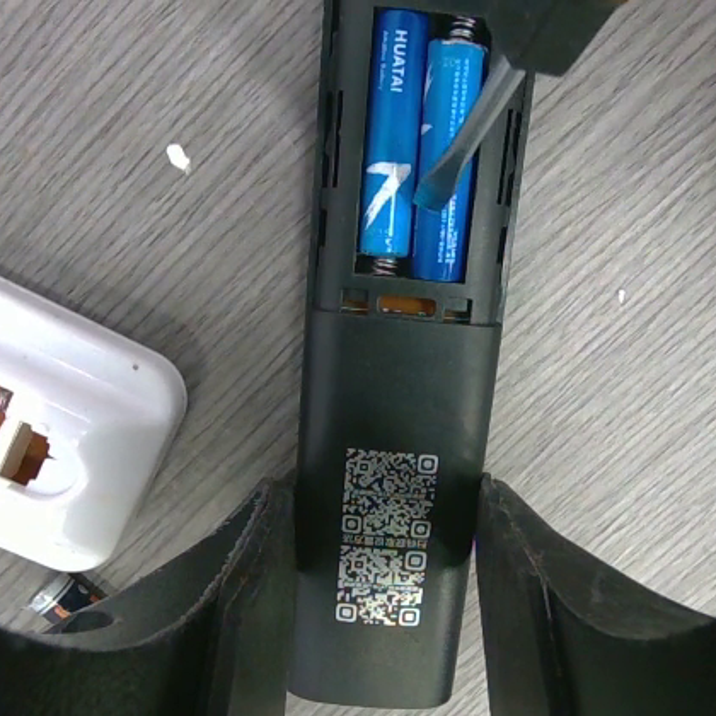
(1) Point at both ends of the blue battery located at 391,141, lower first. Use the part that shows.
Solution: 381,258 and 404,10
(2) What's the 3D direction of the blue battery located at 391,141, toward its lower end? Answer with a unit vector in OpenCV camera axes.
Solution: (-0.09, 0.99, 0.14)
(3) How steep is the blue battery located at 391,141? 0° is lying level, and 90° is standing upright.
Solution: 3 degrees
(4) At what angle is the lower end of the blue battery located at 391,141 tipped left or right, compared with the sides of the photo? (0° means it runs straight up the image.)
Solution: 5 degrees left
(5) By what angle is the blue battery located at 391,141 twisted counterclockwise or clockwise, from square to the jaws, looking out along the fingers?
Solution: 7 degrees clockwise
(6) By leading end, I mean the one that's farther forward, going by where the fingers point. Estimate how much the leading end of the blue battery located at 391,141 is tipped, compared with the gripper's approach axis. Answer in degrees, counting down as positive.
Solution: -52
